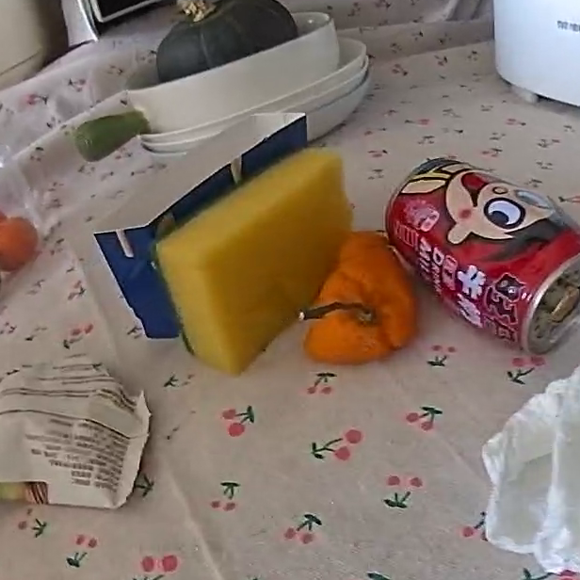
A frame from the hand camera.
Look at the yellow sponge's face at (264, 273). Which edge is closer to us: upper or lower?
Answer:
upper
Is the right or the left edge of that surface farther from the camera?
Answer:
right
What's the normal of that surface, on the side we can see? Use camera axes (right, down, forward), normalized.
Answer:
x=0.74, y=0.31, z=-0.60
